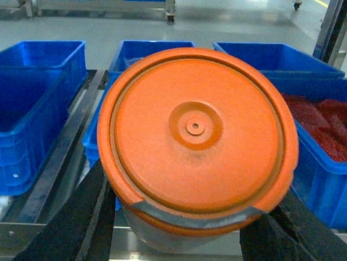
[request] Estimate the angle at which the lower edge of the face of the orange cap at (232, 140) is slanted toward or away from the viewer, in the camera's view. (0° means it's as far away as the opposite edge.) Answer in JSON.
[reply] {"direction": "toward", "degrees": 4}
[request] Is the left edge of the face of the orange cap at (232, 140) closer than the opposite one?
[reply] Yes.
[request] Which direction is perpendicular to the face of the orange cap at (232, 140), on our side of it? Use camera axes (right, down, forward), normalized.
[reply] (0.11, -0.09, -0.99)
